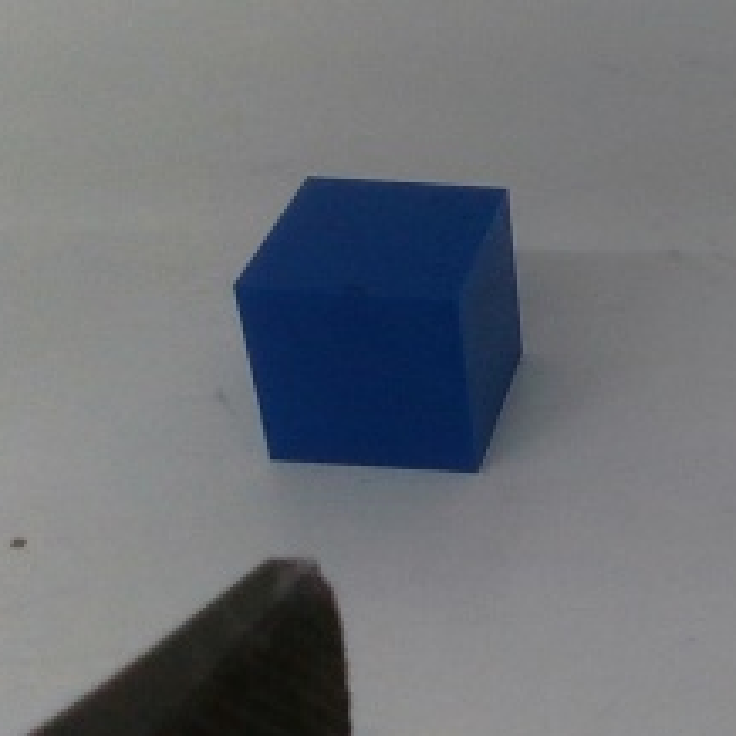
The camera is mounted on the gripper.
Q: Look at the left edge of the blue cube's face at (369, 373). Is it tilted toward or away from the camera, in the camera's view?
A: away
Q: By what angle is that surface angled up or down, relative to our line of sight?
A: down by 41°
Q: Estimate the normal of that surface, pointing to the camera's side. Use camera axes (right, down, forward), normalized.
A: x=-0.25, y=0.63, z=-0.74
